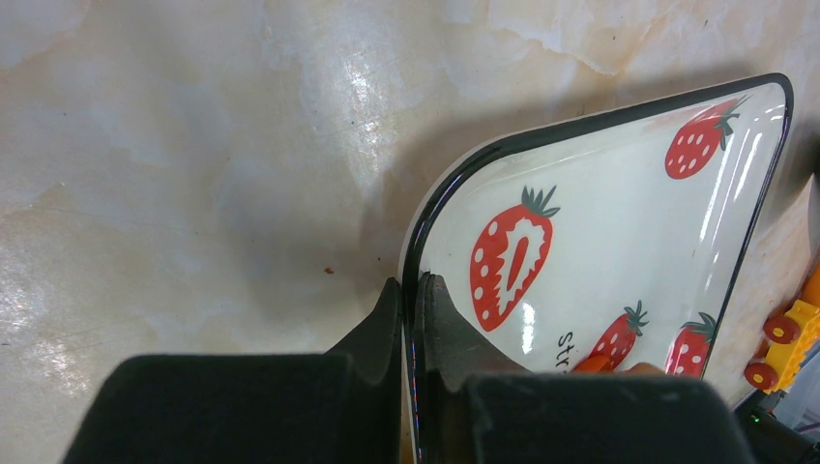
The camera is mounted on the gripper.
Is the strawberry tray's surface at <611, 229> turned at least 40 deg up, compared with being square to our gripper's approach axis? no
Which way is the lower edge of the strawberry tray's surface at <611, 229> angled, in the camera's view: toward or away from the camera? away
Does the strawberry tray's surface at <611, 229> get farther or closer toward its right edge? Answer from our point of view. farther
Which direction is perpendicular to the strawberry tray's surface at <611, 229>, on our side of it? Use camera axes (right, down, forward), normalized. [0.49, 0.38, -0.79]
